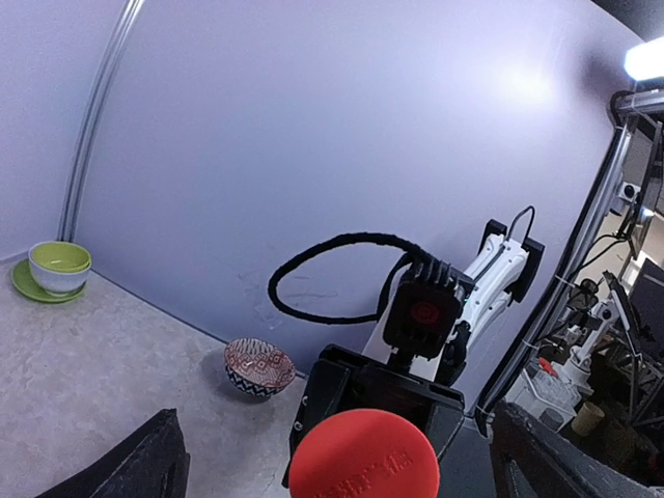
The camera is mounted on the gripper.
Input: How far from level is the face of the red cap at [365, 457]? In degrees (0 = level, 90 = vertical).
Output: 54°.
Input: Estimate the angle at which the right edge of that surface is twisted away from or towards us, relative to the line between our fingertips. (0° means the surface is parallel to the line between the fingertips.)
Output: 4° towards.
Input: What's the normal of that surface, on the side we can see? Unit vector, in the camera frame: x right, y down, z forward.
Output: [-0.09, -0.45, -0.89]
